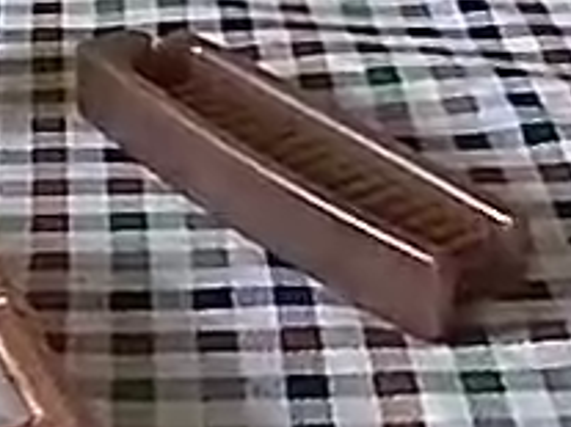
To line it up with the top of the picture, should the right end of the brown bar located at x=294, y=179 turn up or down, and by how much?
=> Turn it up by 31 degrees
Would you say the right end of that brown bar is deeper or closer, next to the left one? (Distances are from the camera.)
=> Closer
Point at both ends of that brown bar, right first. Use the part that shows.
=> x=510, y=310 and x=76, y=51
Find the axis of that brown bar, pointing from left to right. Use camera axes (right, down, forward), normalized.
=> [0.65, 0.40, -0.65]
